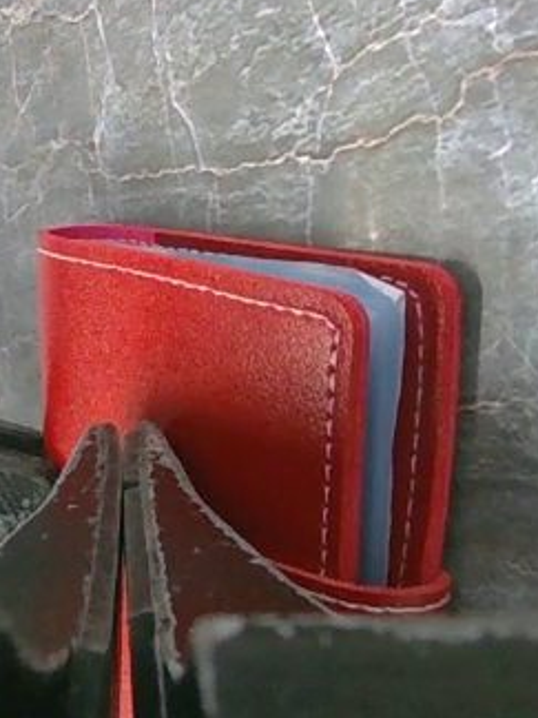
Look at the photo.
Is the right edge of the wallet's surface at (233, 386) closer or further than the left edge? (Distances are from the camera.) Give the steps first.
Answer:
Normal (right, down, forward): (-0.70, 0.11, -0.70)
Result: Closer.
